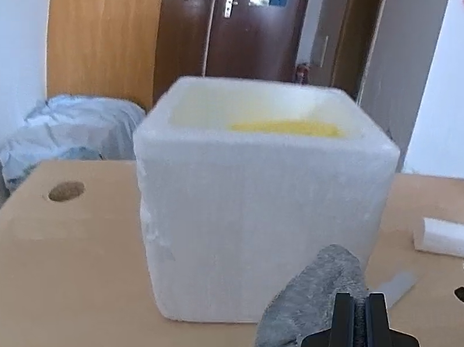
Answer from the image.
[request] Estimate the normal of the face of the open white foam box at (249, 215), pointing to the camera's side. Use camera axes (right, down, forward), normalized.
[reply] [-0.04, 0.44, -0.90]
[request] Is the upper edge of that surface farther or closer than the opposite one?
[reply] closer
